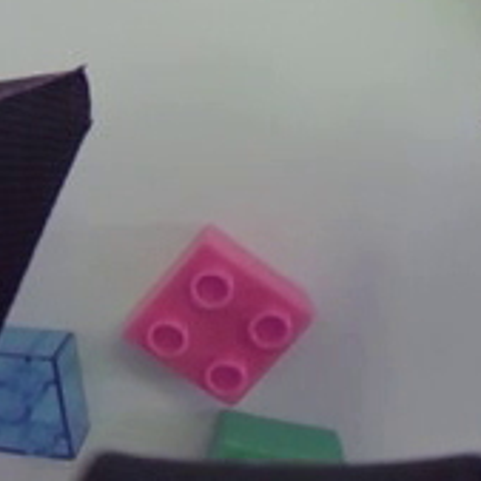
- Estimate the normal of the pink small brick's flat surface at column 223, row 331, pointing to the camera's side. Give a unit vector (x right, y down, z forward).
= (0.03, 0.21, -0.98)
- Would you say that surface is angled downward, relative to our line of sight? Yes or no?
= Yes
